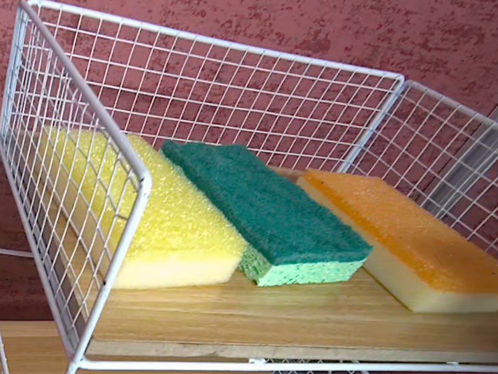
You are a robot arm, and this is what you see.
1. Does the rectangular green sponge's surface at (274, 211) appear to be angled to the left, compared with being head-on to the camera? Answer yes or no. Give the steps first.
Normal (right, down, forward): (0.44, -0.83, -0.34)
Result: No
